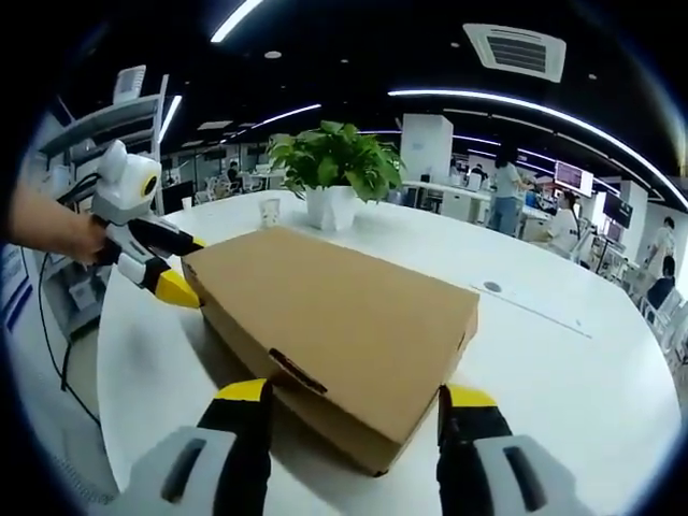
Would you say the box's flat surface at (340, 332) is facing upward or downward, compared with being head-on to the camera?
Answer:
upward
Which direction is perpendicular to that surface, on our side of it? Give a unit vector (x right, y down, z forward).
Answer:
[0.00, -0.89, -0.45]
